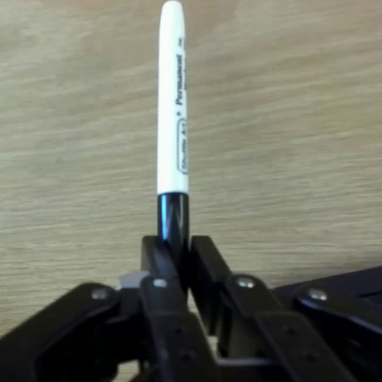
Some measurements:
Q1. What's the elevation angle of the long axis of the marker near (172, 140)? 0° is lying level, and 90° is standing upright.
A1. 17 degrees.

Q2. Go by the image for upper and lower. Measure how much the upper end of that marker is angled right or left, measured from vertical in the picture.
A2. Left by 1 degree.

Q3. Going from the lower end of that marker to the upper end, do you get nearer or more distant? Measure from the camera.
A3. More distant.

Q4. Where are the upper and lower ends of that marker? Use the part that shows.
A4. (169, 0) and (174, 267)

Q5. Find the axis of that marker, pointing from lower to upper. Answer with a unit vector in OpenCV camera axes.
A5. (-0.03, -0.98, 0.20)

